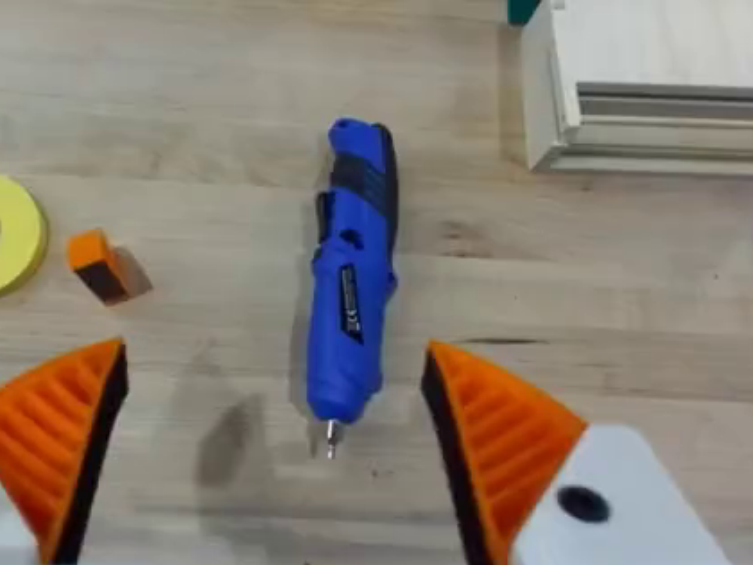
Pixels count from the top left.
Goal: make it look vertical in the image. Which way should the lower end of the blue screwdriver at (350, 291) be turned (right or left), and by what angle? turn it right by 6°
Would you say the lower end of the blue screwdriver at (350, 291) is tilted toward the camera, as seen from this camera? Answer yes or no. yes
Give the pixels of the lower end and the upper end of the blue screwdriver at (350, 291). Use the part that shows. (333, 458) and (368, 120)
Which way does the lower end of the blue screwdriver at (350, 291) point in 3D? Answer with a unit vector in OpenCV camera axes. (-0.08, 0.95, -0.31)
